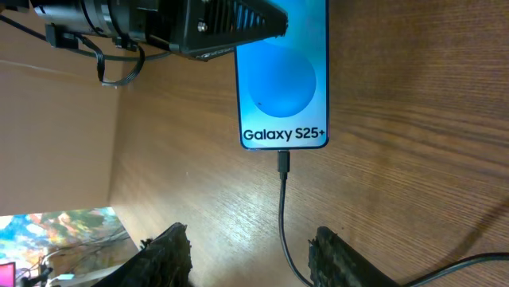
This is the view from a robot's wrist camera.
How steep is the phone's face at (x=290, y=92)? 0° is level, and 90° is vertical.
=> 38°
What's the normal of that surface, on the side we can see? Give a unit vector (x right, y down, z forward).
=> x=-0.19, y=0.20, z=-0.96
